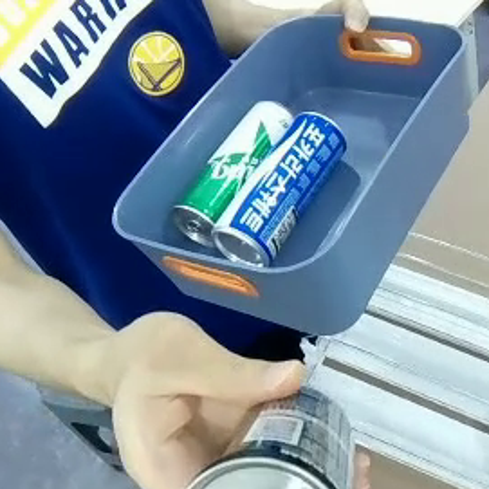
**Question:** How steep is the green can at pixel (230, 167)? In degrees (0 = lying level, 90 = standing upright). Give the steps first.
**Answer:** Ends: lower (182, 233); upper (279, 103)
Axis, upper to lower (right, down, forward): [-0.49, 0.76, -0.43]
Up: [-0.33, -0.57, -0.75]
Result: 3°

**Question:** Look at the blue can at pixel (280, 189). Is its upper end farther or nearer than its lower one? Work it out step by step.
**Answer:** Ends: upper (330, 120); lower (232, 260)
Axis, lower to upper (right, down, forward): [0.50, -0.77, 0.39]
Result: farther

